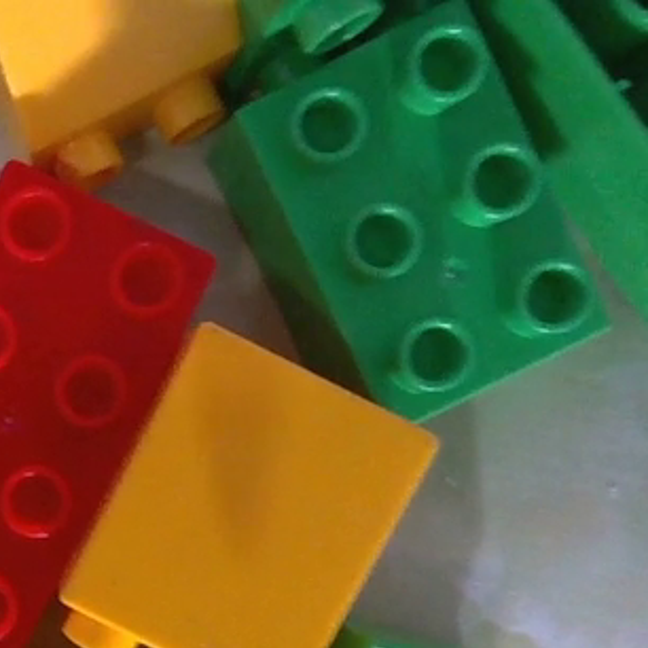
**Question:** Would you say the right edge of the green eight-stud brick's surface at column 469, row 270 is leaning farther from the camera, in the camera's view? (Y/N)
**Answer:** Y

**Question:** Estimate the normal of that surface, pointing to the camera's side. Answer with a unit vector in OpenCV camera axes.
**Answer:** [0.29, -0.07, -0.95]

